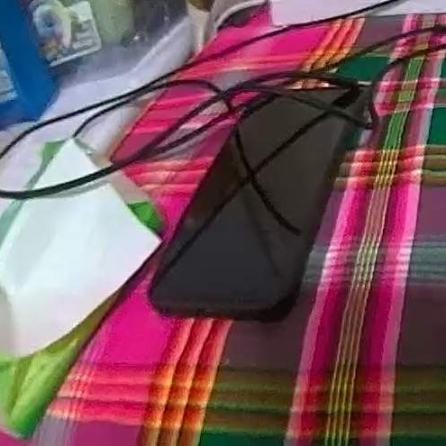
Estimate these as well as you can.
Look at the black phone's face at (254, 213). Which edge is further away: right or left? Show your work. Normal (right, down, forward): [-0.32, -0.73, -0.61]
Result: Left
